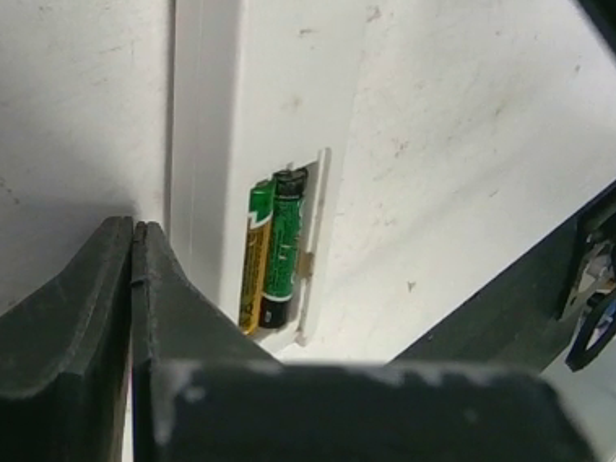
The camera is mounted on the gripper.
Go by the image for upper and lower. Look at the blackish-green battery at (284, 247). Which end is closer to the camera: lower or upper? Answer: Upper
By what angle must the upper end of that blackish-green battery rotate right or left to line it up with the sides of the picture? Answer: Turn it left by 7 degrees
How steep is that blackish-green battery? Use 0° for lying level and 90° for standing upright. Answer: 1 degree
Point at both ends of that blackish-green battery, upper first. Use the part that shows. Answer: (293, 167) and (273, 329)
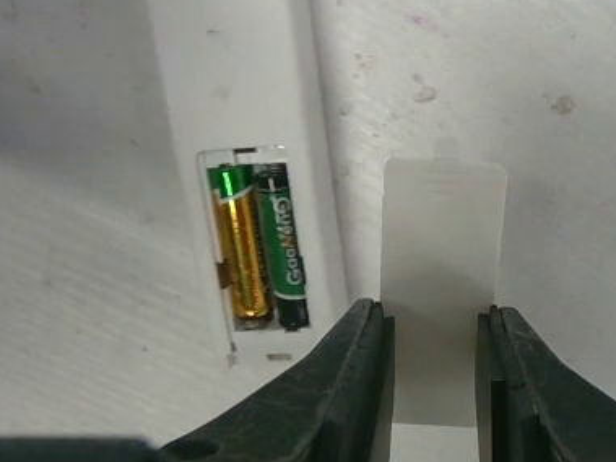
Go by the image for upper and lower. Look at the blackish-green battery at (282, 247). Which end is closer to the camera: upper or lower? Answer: Upper
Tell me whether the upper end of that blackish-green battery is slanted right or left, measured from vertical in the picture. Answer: Left
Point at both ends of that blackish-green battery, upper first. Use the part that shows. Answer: (270, 163) and (294, 330)
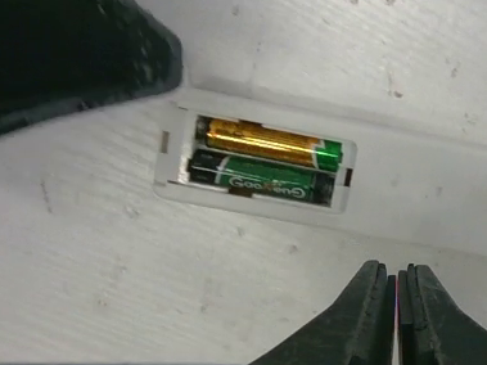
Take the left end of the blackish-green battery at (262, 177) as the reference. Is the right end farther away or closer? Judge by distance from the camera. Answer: Closer
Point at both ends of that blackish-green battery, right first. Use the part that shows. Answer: (332, 191) and (188, 163)
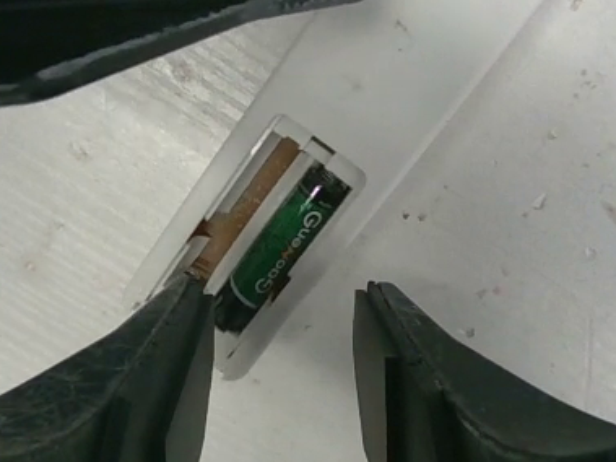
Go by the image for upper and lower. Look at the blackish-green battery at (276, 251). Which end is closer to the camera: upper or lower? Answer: Upper
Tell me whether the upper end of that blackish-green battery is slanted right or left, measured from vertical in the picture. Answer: Right
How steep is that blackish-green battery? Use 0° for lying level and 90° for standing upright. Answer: 4 degrees
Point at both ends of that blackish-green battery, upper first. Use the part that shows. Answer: (333, 175) and (219, 328)
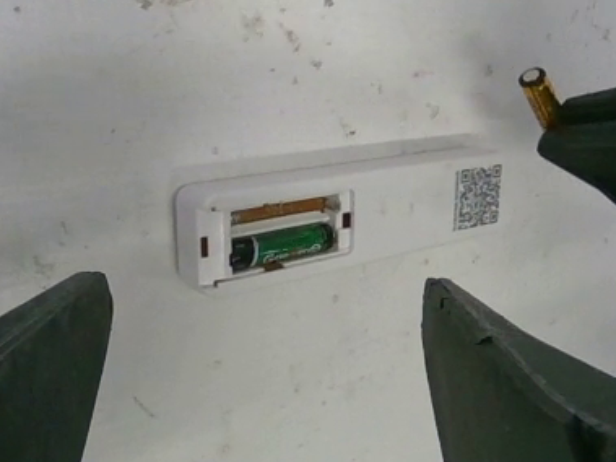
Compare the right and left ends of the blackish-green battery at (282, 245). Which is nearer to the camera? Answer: Left
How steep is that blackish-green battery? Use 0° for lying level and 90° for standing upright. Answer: 0 degrees
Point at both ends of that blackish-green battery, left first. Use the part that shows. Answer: (229, 257) and (334, 233)
